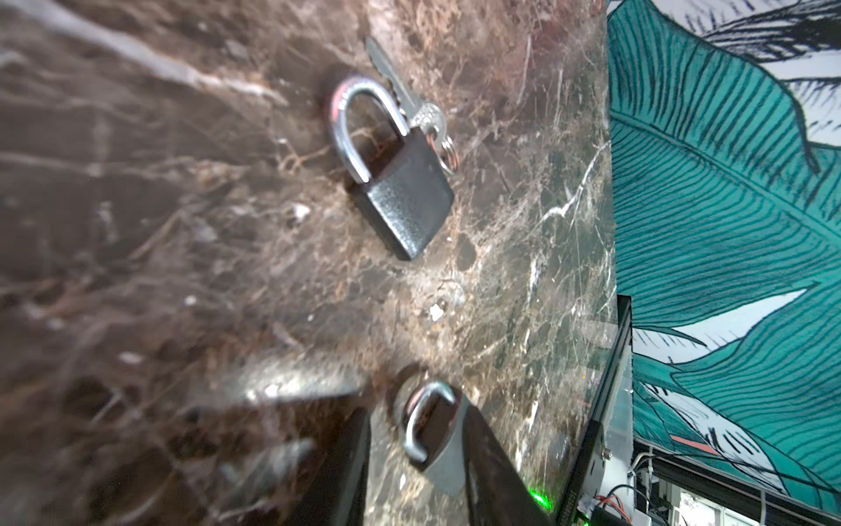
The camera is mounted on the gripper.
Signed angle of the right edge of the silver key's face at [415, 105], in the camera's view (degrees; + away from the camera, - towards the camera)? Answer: 28
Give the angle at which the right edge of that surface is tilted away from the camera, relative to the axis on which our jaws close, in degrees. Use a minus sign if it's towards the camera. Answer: 27
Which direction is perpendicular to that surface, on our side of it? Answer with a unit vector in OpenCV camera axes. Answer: [0.48, 0.25, -0.84]
